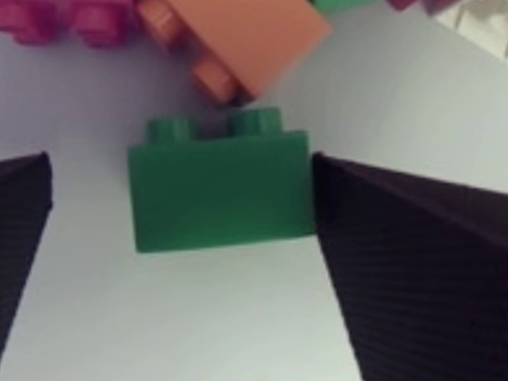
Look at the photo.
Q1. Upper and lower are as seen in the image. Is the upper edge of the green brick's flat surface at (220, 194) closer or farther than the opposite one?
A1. closer

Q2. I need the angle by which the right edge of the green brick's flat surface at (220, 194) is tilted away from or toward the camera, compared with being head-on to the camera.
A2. away from the camera by 4°

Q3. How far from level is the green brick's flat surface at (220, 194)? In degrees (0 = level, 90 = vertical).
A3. 3°

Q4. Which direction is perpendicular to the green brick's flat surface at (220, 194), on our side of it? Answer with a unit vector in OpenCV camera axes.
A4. x=0.13, y=0.13, z=-0.98

